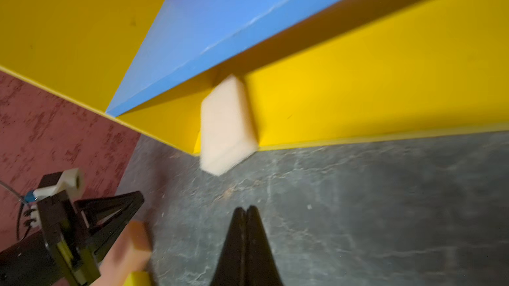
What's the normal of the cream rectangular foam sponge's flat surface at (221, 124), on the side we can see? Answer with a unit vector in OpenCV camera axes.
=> x=-0.61, y=-0.35, z=-0.71
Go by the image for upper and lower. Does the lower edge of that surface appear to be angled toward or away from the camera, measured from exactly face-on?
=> toward the camera
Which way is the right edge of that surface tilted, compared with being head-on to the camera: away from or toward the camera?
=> toward the camera
